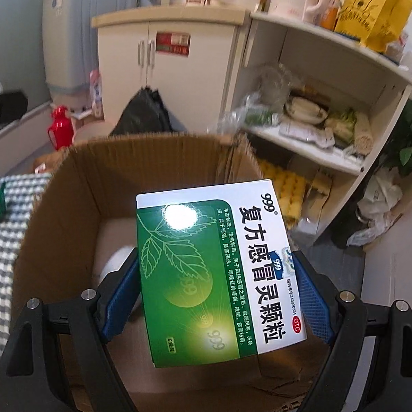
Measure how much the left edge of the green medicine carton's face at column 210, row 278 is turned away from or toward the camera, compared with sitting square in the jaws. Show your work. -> Normal (right, down, forward): [0.04, -0.42, -0.91]
Line between the fingertips: [1.00, 0.00, -0.05]
Result: toward the camera by 5 degrees
